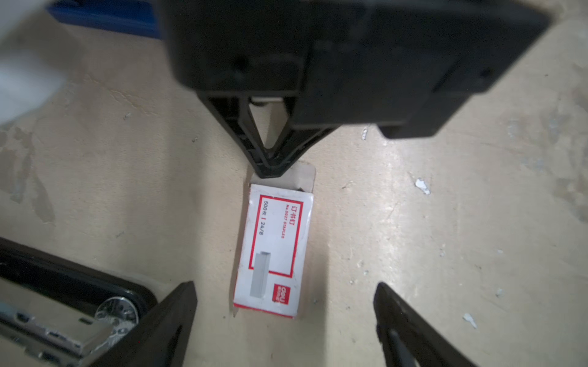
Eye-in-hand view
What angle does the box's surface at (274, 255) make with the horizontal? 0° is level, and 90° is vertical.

1°

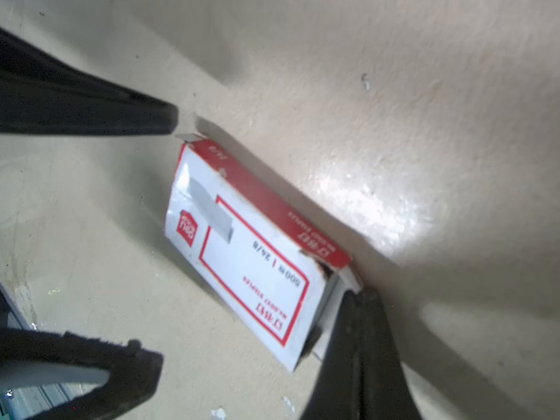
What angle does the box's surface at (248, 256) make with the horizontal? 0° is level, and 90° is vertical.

3°

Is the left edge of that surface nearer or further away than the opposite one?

further away

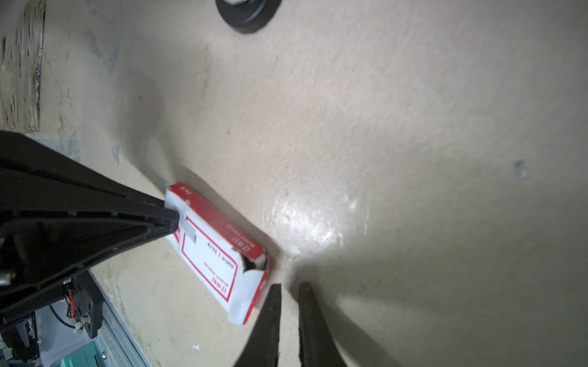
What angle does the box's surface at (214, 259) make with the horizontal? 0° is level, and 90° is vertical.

3°

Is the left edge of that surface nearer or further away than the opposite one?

further away

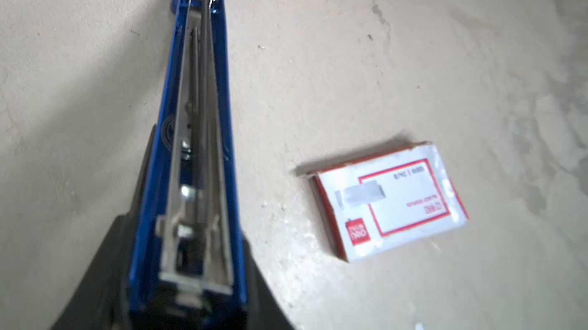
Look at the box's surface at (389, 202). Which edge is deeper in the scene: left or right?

the right edge

